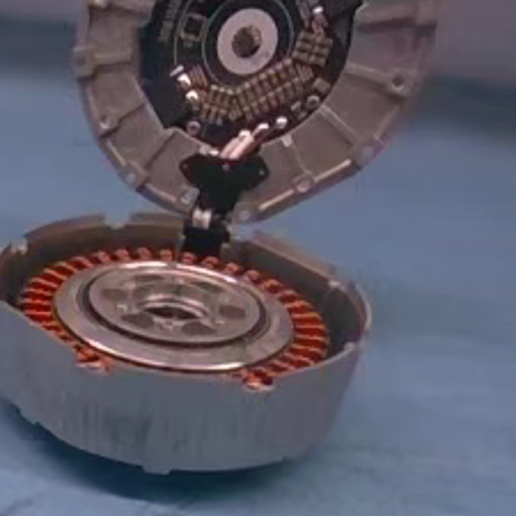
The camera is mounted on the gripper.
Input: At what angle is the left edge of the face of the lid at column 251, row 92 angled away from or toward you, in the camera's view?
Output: away by 3 degrees
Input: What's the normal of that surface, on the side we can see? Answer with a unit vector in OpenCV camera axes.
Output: (-0.05, 0.14, -0.99)
